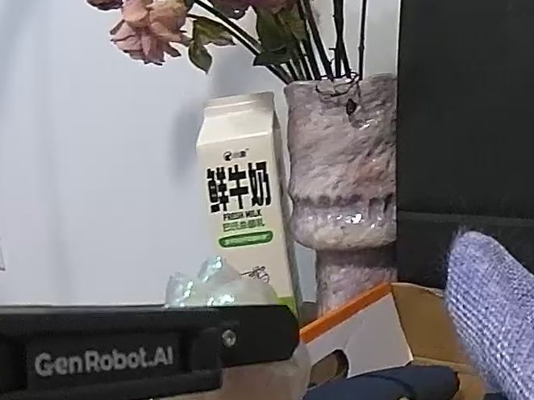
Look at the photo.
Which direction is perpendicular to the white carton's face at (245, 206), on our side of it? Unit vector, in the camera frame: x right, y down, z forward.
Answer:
x=-0.14, y=0.14, z=-0.98
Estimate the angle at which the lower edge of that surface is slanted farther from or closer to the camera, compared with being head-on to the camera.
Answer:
9° farther.
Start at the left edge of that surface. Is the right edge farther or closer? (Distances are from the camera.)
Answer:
Closer.
